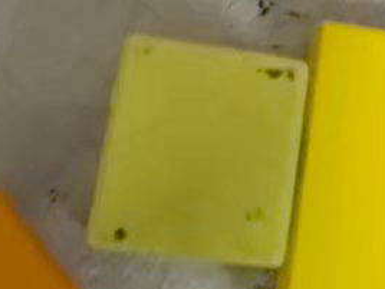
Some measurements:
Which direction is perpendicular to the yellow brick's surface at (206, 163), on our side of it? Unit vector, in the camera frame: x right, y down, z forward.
(0.05, -0.01, -1.00)
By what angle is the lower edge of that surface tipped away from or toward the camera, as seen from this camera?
0°
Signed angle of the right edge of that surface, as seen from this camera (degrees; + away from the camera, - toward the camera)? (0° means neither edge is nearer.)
4
